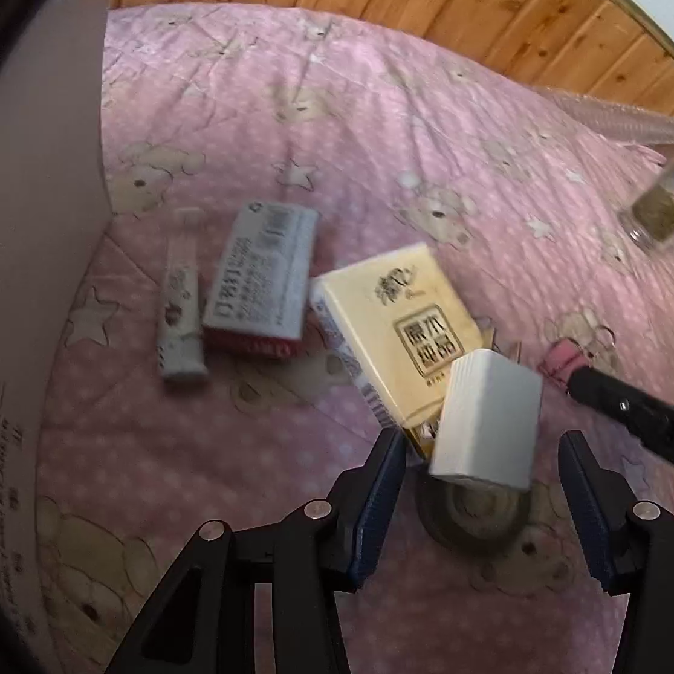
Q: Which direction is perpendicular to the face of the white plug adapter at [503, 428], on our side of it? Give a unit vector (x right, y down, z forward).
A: x=0.26, y=-0.28, z=-0.93
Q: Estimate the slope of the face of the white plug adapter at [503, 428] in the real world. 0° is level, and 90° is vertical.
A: 12 degrees
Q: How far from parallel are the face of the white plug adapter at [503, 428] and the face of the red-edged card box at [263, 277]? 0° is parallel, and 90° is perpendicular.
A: 13 degrees
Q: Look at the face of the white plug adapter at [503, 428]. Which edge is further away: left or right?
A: Right
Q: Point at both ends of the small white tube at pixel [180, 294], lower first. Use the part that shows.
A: [181, 382] and [189, 207]
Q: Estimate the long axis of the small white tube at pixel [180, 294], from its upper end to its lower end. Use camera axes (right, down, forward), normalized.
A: x=0.24, y=0.84, z=-0.49
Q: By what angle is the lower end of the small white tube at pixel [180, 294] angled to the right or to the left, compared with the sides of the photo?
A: 2 degrees left
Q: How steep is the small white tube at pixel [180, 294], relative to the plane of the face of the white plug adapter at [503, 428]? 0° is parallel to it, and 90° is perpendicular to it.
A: 17 degrees
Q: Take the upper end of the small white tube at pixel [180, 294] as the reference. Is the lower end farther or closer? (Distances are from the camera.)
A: Closer
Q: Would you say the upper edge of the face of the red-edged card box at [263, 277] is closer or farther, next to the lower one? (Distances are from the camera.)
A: Farther
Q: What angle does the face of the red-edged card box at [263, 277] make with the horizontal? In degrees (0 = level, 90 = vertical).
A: 2 degrees
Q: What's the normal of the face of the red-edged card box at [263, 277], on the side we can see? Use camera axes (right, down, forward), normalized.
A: x=0.16, y=-0.47, z=-0.87
